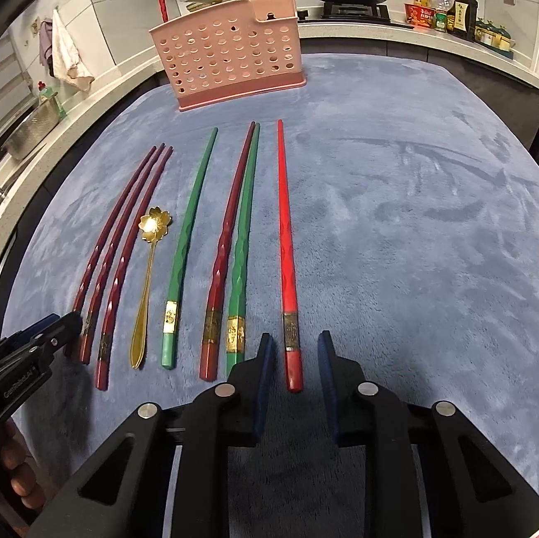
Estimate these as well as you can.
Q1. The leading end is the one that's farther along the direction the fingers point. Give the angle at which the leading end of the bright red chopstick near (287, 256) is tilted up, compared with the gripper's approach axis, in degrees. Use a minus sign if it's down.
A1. 46

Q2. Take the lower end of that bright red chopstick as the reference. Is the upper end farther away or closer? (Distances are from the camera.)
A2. farther away

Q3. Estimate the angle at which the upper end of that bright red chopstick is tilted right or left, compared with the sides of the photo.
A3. 3 degrees left

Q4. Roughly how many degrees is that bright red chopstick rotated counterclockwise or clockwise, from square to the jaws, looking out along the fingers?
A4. 6 degrees counterclockwise

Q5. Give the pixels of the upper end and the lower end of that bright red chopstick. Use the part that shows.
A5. (279, 119) and (296, 393)

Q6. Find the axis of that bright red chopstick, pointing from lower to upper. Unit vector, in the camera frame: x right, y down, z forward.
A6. [-0.02, -0.86, 0.52]

